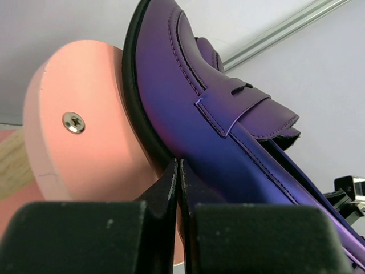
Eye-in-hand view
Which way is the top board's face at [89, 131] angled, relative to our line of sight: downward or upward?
Up.

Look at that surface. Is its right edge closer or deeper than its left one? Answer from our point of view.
Deeper.

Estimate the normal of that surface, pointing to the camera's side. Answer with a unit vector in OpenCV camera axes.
x=0.72, y=-0.40, z=-0.56

